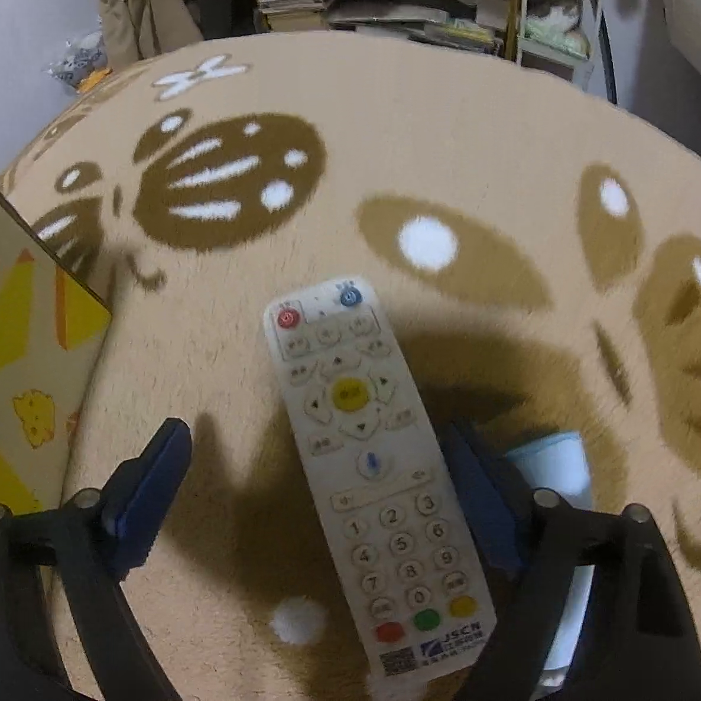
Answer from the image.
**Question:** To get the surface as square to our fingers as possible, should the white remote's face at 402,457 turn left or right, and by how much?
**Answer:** turn it right by 12°

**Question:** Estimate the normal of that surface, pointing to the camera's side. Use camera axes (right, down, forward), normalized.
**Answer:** [-0.07, -0.36, -0.93]

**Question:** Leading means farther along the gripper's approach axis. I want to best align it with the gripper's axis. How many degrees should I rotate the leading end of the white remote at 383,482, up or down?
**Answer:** turn it down by 48°

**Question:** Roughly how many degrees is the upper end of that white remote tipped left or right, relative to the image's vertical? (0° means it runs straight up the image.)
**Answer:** left by 18°

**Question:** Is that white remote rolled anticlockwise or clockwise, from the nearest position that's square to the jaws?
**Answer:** anticlockwise

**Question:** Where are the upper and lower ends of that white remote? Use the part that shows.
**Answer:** 317,284 and 443,675

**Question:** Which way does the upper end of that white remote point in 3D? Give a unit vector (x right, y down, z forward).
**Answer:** [-0.31, -0.88, 0.35]

